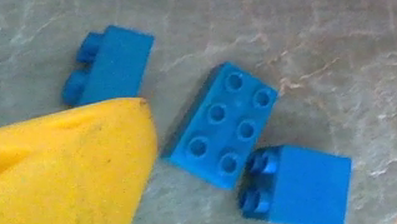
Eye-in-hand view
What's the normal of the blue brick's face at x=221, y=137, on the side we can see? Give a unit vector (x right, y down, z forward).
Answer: x=0.30, y=-0.09, z=-0.95
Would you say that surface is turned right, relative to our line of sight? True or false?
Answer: True.
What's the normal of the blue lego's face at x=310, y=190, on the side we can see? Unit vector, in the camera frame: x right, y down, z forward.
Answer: x=0.28, y=-0.07, z=-0.96
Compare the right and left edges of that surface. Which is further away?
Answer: The right edge.
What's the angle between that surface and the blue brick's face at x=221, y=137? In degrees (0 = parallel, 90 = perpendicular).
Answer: 2 deg.
